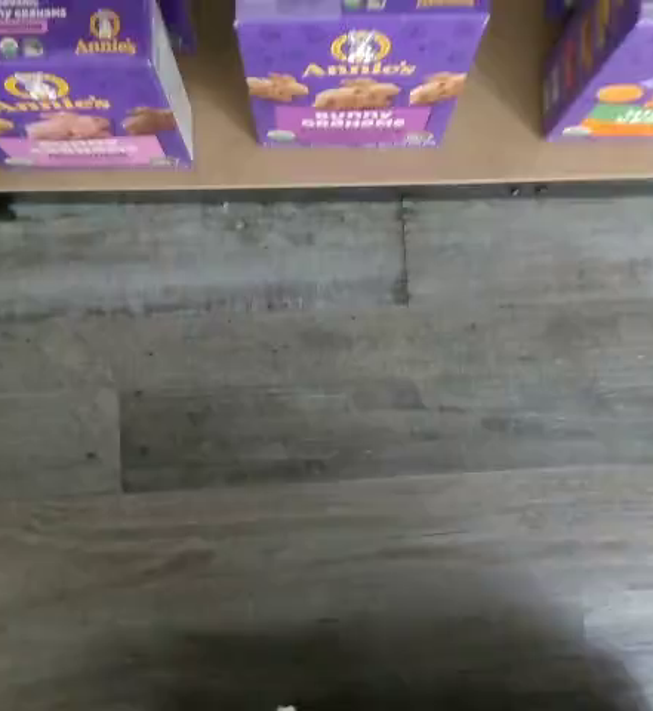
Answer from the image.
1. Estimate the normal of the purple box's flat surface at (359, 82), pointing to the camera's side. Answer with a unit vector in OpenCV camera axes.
(0.02, 0.99, -0.12)
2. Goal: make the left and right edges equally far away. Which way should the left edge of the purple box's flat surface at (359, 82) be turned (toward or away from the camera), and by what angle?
turn it 4 degrees away from the camera
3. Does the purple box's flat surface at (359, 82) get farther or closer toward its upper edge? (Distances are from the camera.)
closer
